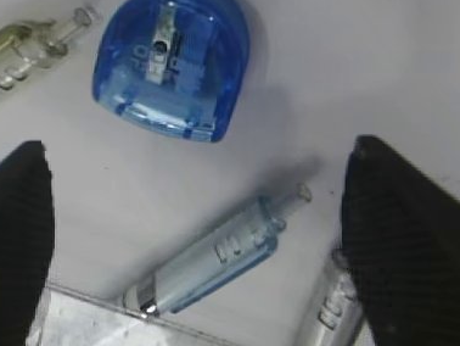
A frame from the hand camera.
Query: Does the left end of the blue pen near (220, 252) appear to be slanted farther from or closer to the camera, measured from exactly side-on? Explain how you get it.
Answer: Ends: left (126, 321); right (308, 188)
Axis, right to left (right, down, forward): [-0.74, 0.56, 0.37]
Result: farther from the camera
